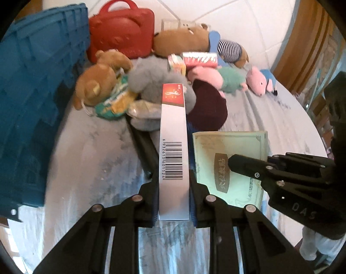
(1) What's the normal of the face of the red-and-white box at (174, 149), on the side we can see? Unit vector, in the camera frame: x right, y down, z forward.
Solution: [0.01, -0.44, -0.90]
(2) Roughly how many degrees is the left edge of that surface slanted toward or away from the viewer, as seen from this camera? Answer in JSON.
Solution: {"direction": "toward", "degrees": 1}
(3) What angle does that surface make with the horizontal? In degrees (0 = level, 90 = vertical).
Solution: 9°
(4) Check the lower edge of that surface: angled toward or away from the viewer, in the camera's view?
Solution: toward
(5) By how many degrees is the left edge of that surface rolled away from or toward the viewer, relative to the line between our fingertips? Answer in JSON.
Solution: {"direction": "none", "degrees": 0}
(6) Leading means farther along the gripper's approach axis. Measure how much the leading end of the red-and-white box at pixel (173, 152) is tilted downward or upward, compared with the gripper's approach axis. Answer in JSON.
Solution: {"direction": "up", "degrees": 49}
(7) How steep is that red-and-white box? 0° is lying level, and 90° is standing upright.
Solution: 7°
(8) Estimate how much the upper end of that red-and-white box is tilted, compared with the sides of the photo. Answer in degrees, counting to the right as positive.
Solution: -1
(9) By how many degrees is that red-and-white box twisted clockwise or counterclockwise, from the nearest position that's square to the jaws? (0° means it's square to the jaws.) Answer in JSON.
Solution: {"direction": "CCW", "degrees": 1}
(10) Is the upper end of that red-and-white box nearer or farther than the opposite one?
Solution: farther
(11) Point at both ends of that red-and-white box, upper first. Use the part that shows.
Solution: (171, 83) and (175, 220)
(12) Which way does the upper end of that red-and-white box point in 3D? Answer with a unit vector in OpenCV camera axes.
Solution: [-0.02, -0.90, 0.44]
